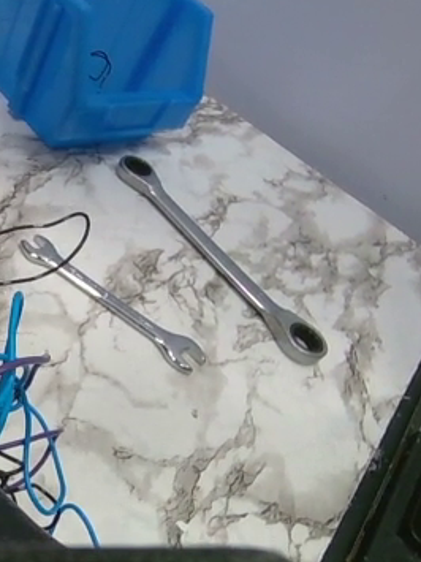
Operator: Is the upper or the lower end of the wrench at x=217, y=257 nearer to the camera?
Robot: lower
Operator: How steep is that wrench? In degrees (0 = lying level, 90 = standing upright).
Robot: 0 degrees
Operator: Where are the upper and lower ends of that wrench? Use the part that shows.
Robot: x=122, y=159 and x=317, y=361
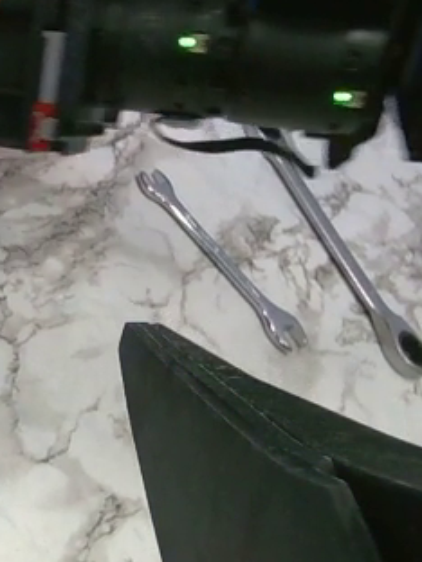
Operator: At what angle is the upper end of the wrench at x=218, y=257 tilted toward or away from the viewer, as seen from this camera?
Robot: 1 degree toward
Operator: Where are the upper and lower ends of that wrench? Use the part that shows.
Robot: x=142, y=171 and x=299, y=349
